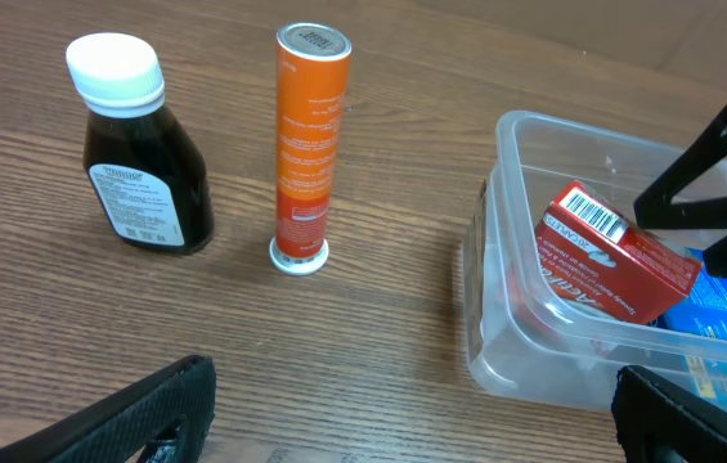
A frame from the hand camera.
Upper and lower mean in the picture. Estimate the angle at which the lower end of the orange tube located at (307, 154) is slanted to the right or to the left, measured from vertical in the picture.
4° left
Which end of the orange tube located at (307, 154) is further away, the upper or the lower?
lower
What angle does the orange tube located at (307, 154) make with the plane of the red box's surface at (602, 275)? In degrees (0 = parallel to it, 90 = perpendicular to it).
1°
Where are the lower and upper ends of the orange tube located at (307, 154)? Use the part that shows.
(297, 274) and (317, 24)
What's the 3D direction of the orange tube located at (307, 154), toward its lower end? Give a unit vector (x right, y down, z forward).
(-0.16, 0.62, 0.77)
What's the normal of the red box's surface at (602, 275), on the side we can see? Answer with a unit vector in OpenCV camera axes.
(-0.62, 0.52, -0.59)
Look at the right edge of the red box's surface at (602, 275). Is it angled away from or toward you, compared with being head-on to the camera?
toward
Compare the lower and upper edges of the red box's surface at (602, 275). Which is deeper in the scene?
lower
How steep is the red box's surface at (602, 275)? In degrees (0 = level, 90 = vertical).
88°
